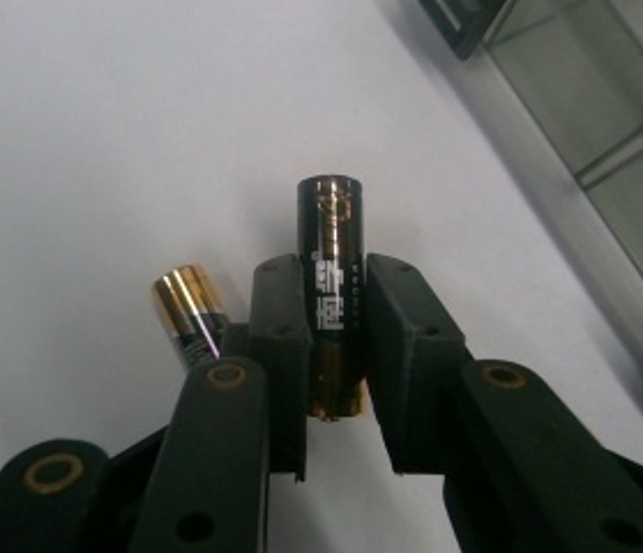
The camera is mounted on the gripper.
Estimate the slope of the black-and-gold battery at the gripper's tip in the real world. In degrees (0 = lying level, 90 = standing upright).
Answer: 8°.
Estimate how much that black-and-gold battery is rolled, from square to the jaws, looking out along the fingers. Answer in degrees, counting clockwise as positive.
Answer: -3
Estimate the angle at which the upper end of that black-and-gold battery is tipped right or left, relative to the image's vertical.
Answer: Left by 2°.
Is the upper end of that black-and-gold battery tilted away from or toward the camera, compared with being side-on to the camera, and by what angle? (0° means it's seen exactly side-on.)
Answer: Away by 2°.
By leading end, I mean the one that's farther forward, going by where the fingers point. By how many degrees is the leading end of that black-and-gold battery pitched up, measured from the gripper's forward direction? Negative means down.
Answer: 69
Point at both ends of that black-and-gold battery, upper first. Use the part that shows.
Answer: x=329, y=175 and x=339, y=418
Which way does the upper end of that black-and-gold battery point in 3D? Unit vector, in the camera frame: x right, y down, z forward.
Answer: (-0.04, -1.00, 0.07)
